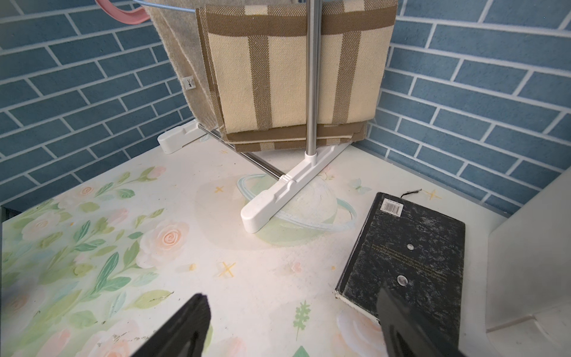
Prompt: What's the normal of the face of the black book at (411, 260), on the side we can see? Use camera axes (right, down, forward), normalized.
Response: (-0.07, -0.72, -0.69)

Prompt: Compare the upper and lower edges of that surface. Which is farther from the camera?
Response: Upper

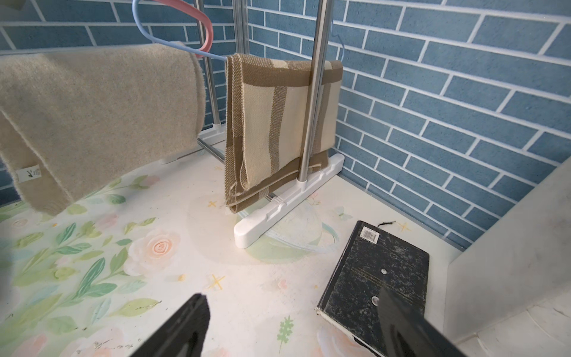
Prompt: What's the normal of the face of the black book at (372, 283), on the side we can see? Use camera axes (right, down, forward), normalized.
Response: (0.07, -0.77, -0.63)

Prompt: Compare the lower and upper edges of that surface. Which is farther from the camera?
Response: Upper

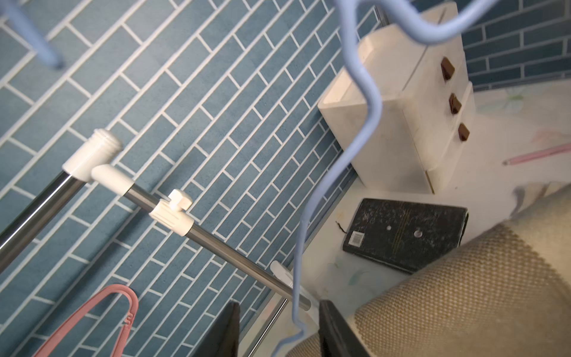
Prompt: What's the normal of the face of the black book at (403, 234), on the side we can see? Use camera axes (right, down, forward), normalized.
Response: (-0.61, -0.61, -0.50)

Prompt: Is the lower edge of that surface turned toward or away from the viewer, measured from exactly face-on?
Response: Toward

